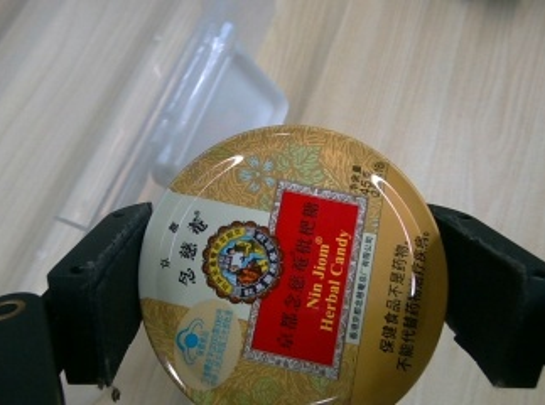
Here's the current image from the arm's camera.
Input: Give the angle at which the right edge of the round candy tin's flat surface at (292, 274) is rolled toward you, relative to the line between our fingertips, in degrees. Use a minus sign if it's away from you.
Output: 3
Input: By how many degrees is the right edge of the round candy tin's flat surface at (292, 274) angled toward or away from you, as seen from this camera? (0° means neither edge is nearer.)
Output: 3° away
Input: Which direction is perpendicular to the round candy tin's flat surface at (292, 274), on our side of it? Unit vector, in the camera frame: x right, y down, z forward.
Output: [0.00, -0.08, -1.00]
